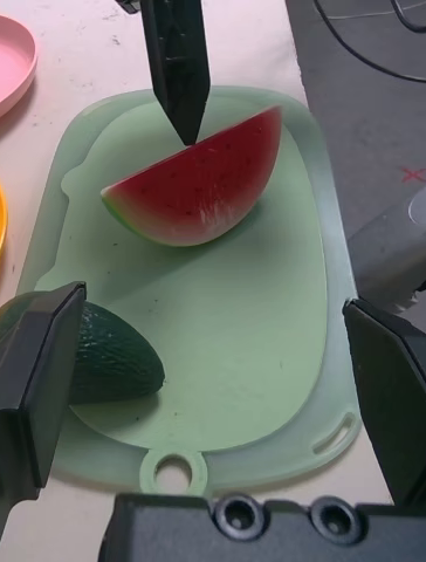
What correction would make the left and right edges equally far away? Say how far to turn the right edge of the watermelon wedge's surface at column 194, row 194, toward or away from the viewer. Turn it toward the viewer by 35 degrees.
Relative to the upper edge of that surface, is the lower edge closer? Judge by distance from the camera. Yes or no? No.
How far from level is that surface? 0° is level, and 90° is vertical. 66 degrees.
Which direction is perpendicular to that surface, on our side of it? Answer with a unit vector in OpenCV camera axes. x=0.59, y=0.35, z=-0.73
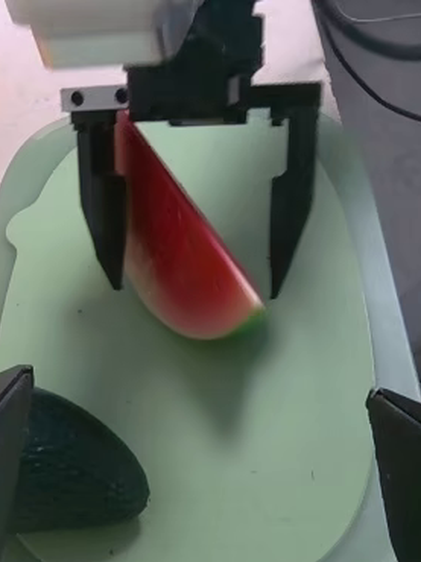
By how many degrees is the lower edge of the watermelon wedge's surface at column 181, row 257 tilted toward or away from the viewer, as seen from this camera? Away by 5 degrees.
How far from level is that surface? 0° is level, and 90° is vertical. 58 degrees.
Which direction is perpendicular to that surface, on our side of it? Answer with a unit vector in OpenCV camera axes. x=-0.66, y=0.09, z=-0.75
